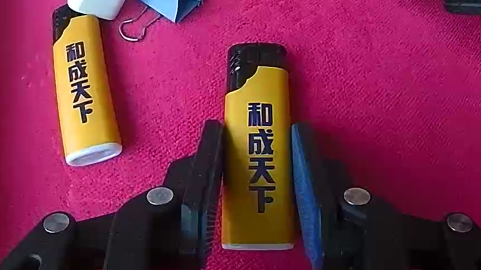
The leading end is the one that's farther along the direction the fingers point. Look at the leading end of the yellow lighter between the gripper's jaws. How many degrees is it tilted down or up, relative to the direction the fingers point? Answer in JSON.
{"direction": "up", "degrees": 43}
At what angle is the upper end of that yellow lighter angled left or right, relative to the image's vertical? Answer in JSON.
{"direction": "none", "degrees": 0}
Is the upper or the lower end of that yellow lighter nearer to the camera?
the lower end
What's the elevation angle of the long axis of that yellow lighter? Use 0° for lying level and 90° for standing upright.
2°
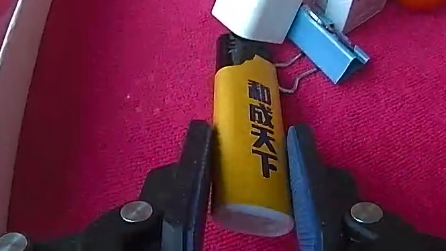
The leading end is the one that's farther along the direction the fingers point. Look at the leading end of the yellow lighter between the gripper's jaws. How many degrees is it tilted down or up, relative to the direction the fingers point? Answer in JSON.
{"direction": "up", "degrees": 24}
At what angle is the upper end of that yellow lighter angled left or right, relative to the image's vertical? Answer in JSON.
{"direction": "left", "degrees": 5}
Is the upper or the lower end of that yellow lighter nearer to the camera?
the lower end
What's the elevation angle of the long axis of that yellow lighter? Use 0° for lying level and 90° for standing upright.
11°
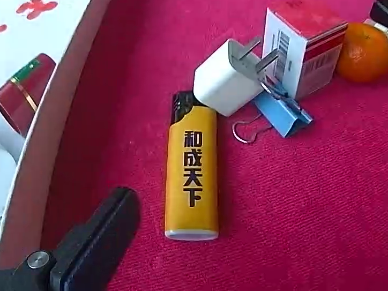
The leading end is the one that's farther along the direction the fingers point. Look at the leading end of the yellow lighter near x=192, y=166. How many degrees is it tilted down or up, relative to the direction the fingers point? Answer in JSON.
{"direction": "up", "degrees": 37}
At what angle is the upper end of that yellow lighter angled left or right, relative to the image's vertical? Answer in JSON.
{"direction": "none", "degrees": 0}
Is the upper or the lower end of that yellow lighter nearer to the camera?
the lower end
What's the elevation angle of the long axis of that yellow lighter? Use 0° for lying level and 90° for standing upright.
0°
